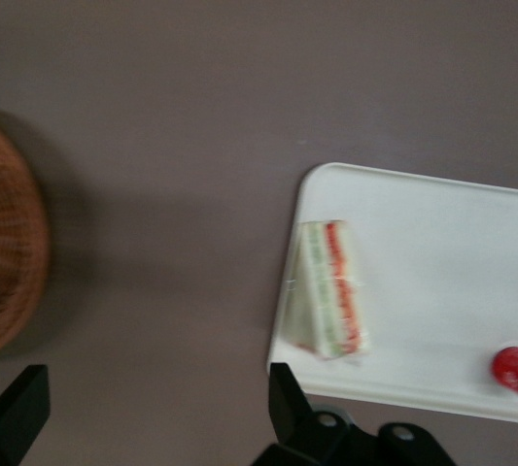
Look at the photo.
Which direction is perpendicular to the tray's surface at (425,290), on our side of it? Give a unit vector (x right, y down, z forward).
[0.12, 0.14, -0.98]

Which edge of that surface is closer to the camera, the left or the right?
left

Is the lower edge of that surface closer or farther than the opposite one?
farther

